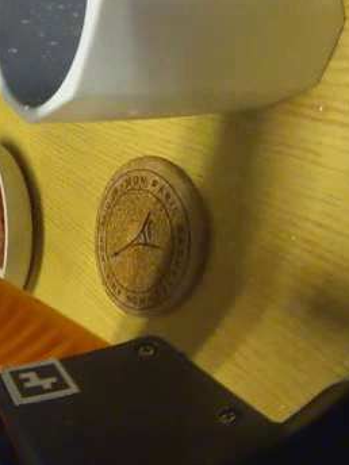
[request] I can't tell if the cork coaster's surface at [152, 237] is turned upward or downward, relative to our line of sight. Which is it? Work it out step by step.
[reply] Normal (right, down, forward): (-0.73, 0.14, -0.67)
Result: Down.
